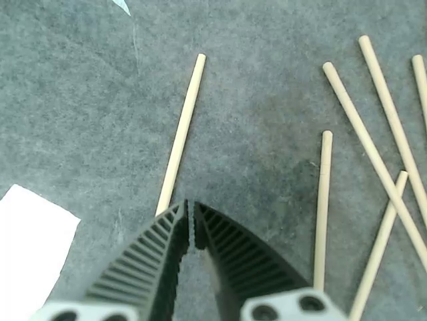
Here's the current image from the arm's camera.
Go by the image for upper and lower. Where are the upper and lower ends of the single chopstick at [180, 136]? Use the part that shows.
[202, 53] and [159, 217]
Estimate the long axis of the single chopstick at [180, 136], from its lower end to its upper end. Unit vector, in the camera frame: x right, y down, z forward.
(0.25, -0.97, 0.07)
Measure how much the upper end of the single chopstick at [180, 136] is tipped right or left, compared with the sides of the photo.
Right by 15 deg.
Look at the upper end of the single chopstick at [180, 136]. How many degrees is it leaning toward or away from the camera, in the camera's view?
Away by 7 deg.
